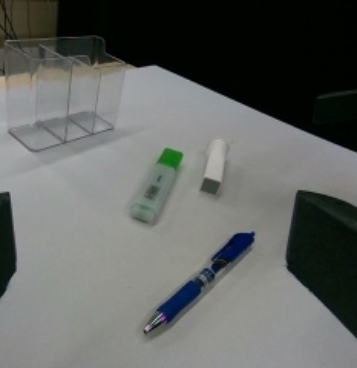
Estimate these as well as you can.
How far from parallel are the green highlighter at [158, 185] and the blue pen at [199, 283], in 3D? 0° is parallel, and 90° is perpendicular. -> 25 deg
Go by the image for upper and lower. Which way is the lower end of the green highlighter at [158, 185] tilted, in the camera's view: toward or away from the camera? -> toward
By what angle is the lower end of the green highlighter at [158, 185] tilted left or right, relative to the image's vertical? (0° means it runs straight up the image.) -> left by 25 deg
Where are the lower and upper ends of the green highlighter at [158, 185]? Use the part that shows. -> [141, 220] and [175, 149]
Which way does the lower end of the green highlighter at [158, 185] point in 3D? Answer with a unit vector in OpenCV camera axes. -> (-0.21, 0.54, -0.82)
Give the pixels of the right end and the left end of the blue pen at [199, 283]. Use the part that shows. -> [252, 232] and [145, 334]
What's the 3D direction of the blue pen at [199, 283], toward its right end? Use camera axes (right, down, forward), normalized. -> (0.58, -0.33, 0.75)
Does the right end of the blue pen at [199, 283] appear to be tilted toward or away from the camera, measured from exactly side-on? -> away
